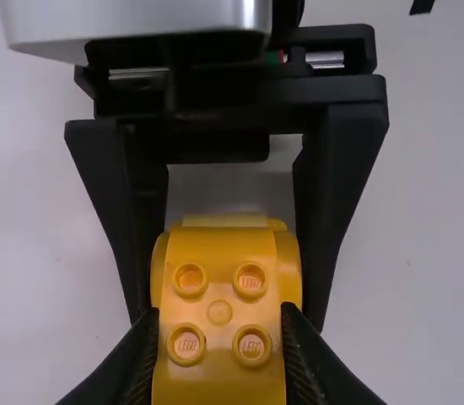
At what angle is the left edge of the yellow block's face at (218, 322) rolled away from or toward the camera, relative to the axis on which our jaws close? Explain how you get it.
Normal (right, down, forward): (0.00, -0.50, -0.87)
Line between the fingertips: (1.00, -0.01, 0.04)
Result: Away from the camera by 2°.

